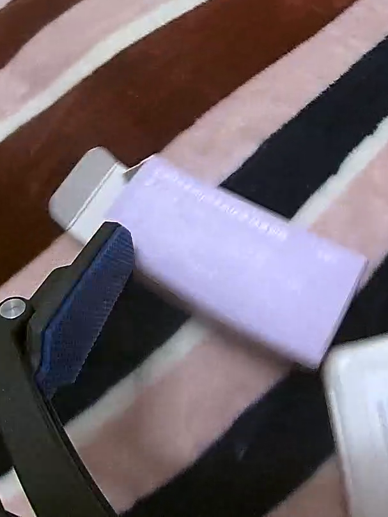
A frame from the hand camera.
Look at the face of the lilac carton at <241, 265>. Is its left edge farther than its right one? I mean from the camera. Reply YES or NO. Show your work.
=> Normal (right, down, forward): x=-0.24, y=-0.32, z=-0.92
Result: YES
